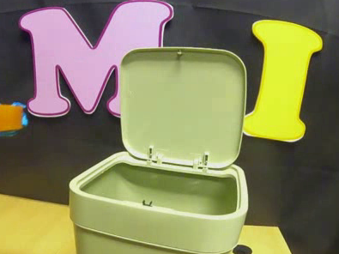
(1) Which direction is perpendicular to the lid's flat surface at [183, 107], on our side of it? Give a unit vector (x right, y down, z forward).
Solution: (-0.25, 0.22, -0.94)
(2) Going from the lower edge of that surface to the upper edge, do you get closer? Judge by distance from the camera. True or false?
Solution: True.
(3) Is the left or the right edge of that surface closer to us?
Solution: The right edge.
